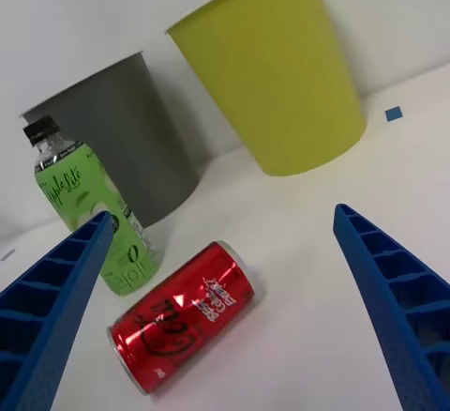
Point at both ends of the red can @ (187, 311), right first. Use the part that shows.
(243, 262) and (123, 367)
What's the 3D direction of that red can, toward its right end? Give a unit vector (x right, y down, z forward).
x=0.77, y=-0.60, z=0.21
